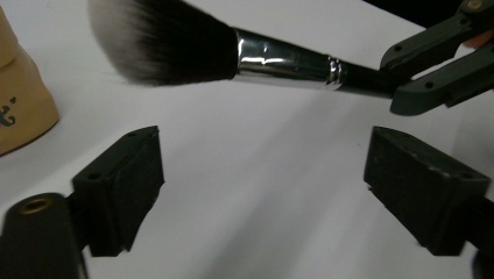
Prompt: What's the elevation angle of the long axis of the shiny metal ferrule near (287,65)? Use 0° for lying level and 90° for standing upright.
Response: 19°

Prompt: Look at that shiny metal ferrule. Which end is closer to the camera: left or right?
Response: Left

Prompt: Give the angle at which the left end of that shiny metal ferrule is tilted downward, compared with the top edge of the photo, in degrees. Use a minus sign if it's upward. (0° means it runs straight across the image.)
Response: -12

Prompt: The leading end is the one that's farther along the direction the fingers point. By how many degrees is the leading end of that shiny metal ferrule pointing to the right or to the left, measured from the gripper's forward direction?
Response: 57° right

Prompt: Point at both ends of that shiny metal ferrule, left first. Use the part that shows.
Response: (231,53) and (344,77)

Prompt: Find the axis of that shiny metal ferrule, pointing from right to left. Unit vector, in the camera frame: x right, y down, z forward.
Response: [-0.83, 0.01, -0.56]

